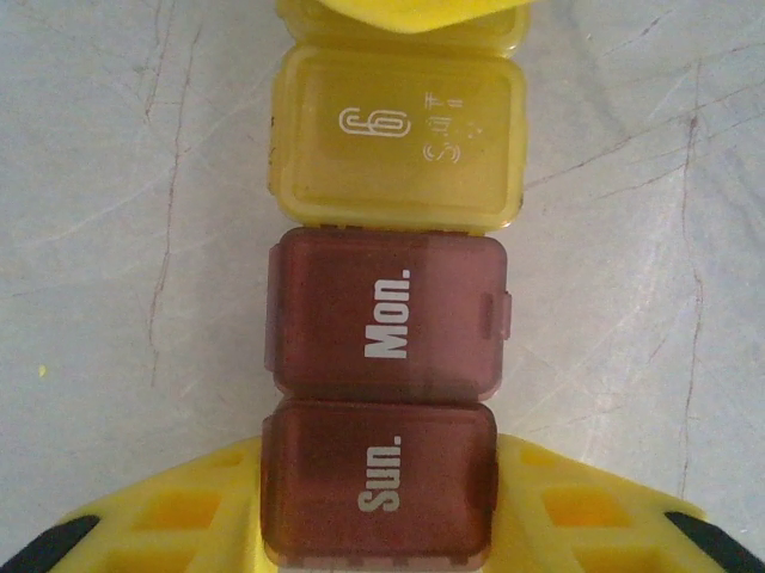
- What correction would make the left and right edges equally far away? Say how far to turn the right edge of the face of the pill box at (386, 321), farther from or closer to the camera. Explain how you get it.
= Normal (right, down, forward): x=0.12, y=0.04, z=-0.99
Result: turn it 8 degrees closer to the camera
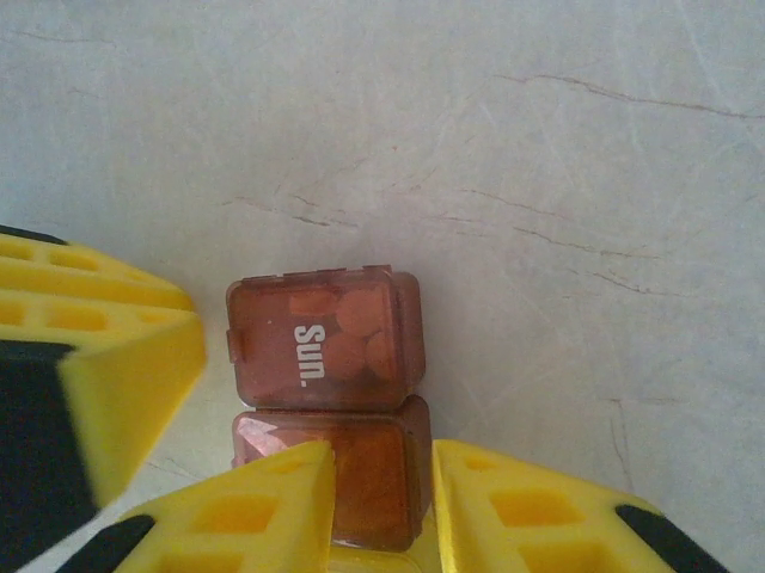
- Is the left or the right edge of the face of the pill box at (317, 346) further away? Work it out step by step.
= Normal (right, down, forward): x=-0.34, y=0.05, z=-0.94
Result: left
